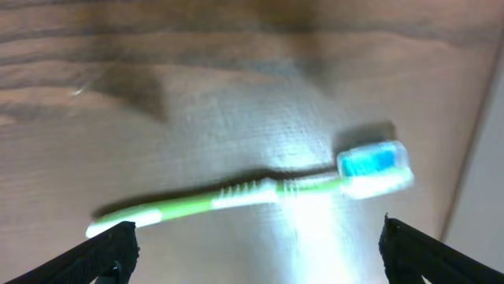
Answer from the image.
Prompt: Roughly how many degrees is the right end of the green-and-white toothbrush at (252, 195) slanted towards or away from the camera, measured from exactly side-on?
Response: Towards the camera by 6 deg.

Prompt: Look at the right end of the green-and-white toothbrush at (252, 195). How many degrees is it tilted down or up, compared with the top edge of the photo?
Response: Up by 9 deg.

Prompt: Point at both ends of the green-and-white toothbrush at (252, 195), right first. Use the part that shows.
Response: (411, 169) and (85, 222)

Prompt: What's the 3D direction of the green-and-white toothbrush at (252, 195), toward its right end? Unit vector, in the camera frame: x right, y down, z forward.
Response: x=0.98, y=-0.17, z=-0.04

